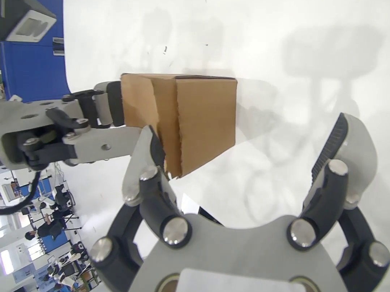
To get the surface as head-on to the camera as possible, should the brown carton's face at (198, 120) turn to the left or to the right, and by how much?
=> Turn it left by 46 deg
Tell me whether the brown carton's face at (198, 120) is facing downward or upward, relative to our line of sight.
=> Down
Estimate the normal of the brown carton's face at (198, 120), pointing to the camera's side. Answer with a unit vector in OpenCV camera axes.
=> [0.70, 0.28, -0.66]
